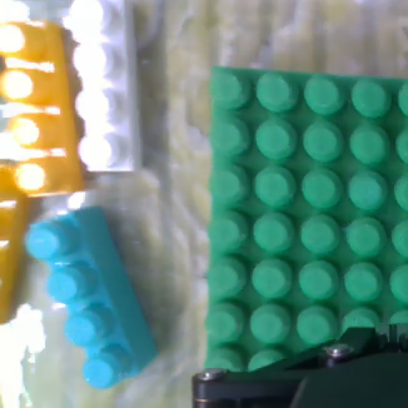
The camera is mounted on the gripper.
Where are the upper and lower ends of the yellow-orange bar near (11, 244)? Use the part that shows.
(15, 168) and (7, 322)
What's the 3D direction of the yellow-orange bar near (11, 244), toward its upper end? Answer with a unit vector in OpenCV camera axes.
x=0.12, y=-0.94, z=-0.32
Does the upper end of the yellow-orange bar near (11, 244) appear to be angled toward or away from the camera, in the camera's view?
toward the camera
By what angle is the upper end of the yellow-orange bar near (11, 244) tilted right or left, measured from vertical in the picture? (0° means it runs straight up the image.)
3 deg right
